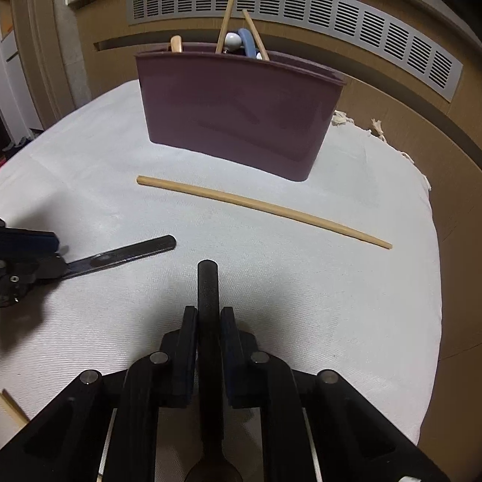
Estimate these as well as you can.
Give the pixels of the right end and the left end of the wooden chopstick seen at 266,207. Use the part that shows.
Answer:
391,247 and 136,180
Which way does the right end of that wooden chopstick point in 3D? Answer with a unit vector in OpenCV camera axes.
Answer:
[0.97, 0.25, -0.01]
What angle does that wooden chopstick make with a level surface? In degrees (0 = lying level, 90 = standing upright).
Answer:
0 deg
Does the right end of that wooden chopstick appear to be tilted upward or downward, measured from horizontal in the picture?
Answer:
downward
